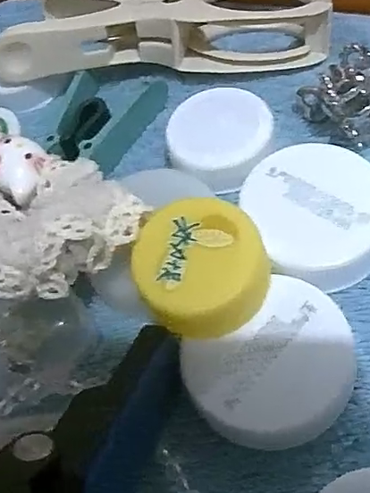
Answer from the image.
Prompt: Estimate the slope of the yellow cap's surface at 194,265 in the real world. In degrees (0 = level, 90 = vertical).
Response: 4 deg.

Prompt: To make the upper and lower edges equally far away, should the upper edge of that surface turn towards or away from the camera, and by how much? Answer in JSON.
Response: {"turn": "towards", "degrees": 26}

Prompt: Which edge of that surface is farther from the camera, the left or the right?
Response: Left.

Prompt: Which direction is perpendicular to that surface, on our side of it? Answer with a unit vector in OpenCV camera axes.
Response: x=-0.17, y=-0.46, z=-0.87

